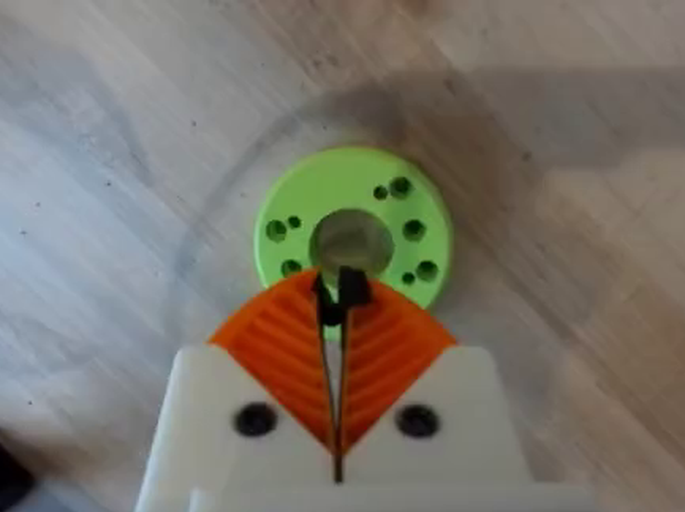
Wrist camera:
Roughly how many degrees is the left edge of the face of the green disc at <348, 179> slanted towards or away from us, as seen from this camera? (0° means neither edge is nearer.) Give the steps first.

Normal (right, down, forward): x=-0.07, y=0.18, z=-0.98
Result: 3° away.

